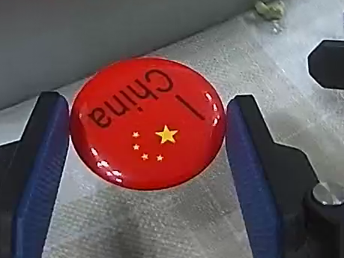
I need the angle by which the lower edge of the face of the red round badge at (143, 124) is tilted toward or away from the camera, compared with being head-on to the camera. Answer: Toward the camera by 25°
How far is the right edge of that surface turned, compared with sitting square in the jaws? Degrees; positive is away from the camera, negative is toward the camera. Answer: -2
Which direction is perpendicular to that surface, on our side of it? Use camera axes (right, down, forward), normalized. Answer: [0.04, -0.42, -0.91]
